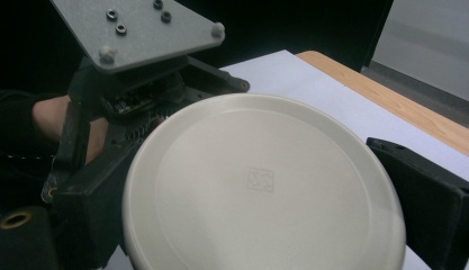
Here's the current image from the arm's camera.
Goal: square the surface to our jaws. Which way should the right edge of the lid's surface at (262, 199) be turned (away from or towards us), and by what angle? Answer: turn it towards us by 4°
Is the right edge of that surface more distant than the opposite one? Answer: yes
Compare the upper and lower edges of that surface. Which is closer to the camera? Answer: lower
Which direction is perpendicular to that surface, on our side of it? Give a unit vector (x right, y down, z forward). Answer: x=0.09, y=-0.61, z=-0.79
